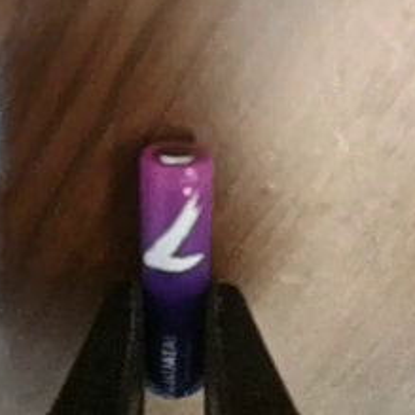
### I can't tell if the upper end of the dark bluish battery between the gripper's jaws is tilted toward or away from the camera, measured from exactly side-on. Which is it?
toward

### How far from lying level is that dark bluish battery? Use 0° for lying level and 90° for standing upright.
2 degrees

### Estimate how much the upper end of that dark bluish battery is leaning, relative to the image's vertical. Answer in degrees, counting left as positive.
-1

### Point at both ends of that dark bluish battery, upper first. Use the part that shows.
(179, 143) and (174, 397)

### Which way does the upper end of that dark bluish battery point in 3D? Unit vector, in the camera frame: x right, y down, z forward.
[0.03, -0.90, -0.44]

